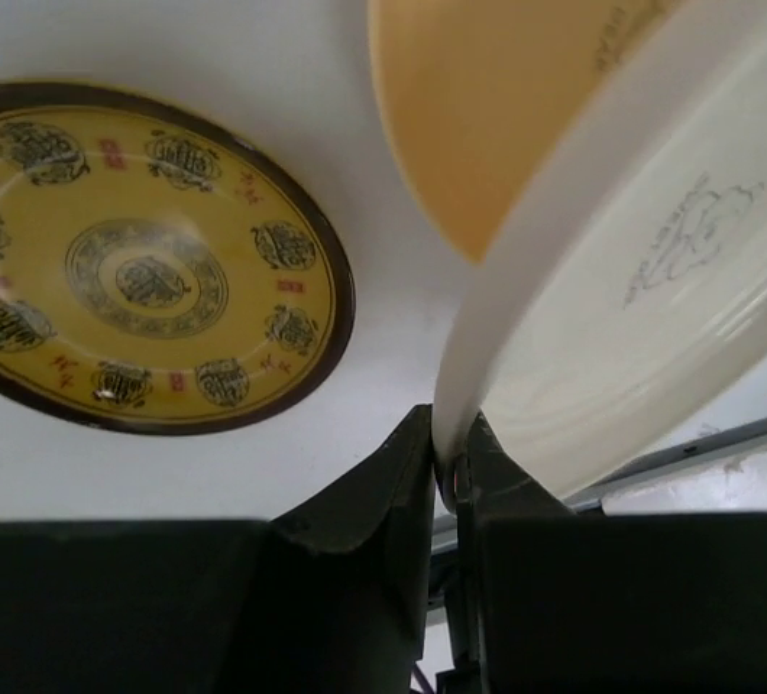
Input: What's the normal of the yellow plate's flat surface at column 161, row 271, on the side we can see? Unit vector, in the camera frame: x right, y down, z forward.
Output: x=0.05, y=0.66, z=-0.75
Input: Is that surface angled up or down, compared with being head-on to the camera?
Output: Down
